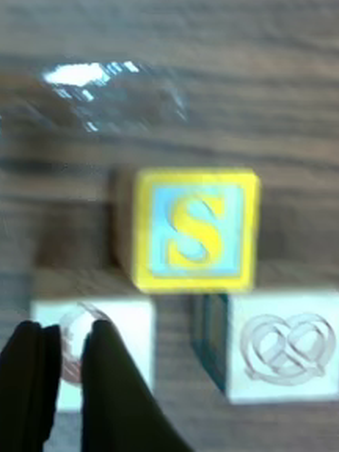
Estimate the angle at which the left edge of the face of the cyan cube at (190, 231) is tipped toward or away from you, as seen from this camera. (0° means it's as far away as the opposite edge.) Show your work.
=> Normal (right, down, forward): (0.26, 0.19, -0.95)
Result: 18 deg toward
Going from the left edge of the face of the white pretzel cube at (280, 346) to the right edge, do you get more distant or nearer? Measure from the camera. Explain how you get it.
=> Normal (right, down, forward): (0.25, 0.19, -0.95)
Result: More distant
